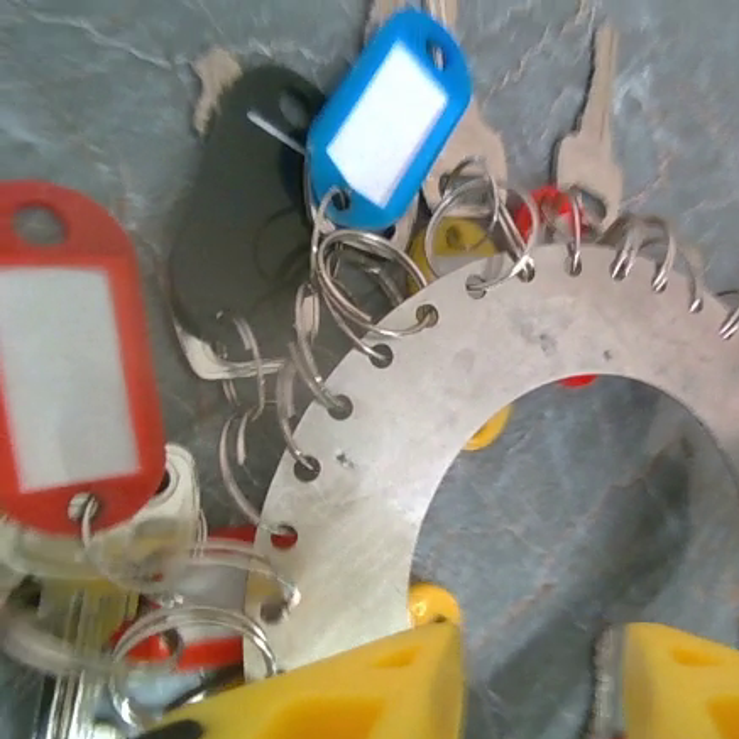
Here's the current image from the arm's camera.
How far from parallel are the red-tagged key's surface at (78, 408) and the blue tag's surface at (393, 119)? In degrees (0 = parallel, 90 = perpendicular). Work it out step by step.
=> Normal (right, down, forward): x=0.48, y=-0.04, z=-0.88
Other normal: x=0.52, y=-0.01, z=-0.86
Result: 3°
